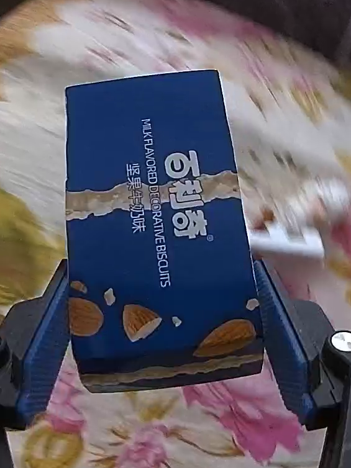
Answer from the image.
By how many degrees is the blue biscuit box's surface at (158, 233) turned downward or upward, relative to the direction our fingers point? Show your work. Normal (right, down, forward): (0.00, -0.23, -0.97)
Fingers: (-0.03, -0.41, 0.91)
Result: Upward by 37°.
